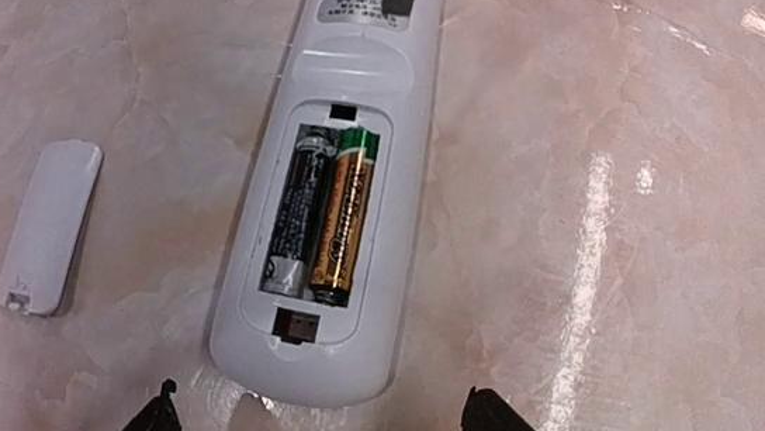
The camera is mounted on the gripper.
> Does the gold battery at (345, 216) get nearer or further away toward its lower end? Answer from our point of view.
Nearer
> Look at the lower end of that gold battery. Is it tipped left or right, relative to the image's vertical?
Left
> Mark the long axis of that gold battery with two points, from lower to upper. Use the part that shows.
(326, 304) and (363, 128)
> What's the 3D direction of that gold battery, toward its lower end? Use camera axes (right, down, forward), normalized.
(-0.17, 0.93, -0.33)
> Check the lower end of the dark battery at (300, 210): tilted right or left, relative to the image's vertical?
Left
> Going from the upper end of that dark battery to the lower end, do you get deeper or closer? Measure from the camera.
Closer
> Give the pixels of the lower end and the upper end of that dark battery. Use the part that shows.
(279, 294) and (321, 127)
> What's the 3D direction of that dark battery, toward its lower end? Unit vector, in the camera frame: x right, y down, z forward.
(-0.18, 0.93, -0.31)
